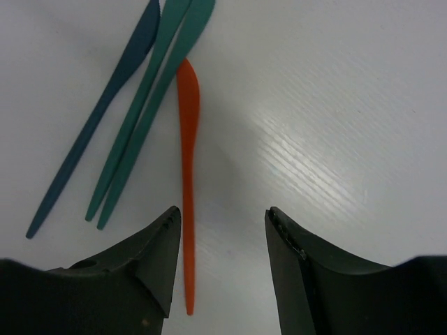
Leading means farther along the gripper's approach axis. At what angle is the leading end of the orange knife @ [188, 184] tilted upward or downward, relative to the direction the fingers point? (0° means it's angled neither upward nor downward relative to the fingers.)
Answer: Upward by 53 degrees.
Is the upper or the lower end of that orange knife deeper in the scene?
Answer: The lower end.
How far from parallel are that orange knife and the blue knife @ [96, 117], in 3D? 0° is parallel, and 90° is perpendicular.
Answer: 33 degrees.
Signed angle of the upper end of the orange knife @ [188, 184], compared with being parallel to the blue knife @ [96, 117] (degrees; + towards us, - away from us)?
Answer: -1
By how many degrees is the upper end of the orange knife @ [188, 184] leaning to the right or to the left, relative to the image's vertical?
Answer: To the left by 1 degree.
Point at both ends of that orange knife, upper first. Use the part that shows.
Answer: [187, 59] and [190, 315]
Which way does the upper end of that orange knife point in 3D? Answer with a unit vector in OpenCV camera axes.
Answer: x=0.02, y=-0.98, z=-0.19
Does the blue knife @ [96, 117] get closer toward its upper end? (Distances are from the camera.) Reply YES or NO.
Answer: YES
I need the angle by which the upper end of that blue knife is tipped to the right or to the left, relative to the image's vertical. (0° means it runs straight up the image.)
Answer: To the right by 30 degrees.
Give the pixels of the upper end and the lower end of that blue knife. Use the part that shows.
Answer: [162, 4] and [27, 237]
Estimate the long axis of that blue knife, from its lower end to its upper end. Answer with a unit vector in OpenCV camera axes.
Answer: x=0.56, y=-0.81, z=-0.16
